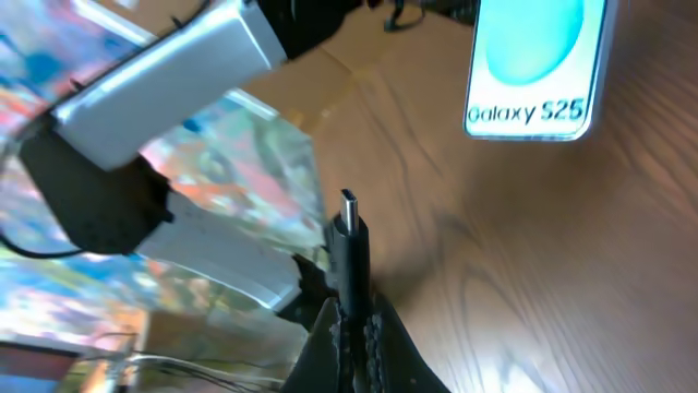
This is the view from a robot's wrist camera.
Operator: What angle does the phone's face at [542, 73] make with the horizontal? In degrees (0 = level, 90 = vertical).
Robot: 17°.
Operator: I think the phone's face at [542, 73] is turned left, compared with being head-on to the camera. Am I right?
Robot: Yes.
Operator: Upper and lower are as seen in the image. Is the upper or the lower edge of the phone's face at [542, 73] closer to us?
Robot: Lower.
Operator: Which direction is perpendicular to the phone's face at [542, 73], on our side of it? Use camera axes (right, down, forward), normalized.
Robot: x=-0.83, y=-0.09, z=-0.54
